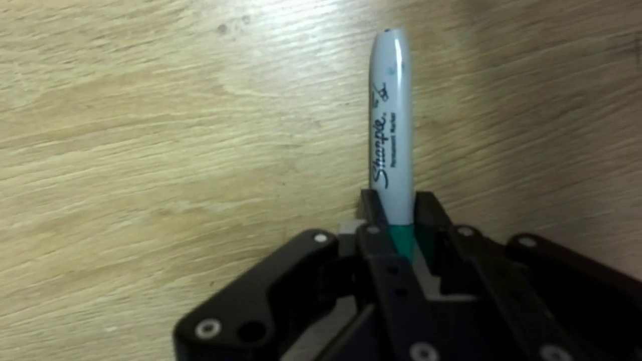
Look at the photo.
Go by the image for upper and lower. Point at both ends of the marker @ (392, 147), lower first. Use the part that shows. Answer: (400, 260) and (384, 29)
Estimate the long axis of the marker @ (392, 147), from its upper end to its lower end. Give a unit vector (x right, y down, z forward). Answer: x=0.07, y=1.00, z=0.01
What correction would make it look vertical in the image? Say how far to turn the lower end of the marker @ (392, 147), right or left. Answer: Turn it 4 deg left
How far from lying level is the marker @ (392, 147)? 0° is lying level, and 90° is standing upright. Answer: 9 deg
